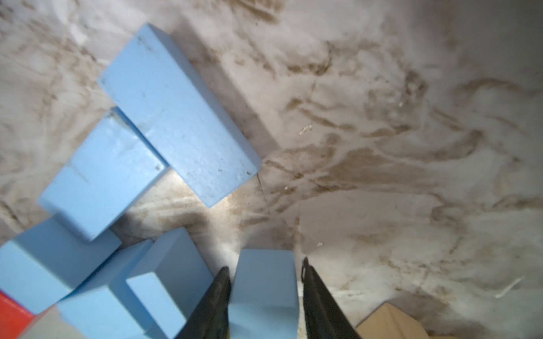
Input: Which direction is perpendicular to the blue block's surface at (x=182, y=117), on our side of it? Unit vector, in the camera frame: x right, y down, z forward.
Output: [-0.03, 0.34, -0.94]
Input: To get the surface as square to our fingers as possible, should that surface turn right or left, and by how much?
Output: turn it 3° right
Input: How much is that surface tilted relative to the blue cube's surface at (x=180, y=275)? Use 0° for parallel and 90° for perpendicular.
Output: 88°
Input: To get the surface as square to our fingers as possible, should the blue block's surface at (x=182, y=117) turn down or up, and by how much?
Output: turn it 7° down
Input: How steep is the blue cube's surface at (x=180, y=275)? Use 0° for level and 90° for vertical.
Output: 88°
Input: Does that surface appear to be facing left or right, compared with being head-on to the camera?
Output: right
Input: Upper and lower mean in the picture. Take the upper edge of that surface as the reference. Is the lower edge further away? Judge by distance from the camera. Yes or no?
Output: no
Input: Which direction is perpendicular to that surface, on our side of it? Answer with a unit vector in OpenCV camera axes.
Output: [0.93, -0.31, -0.18]
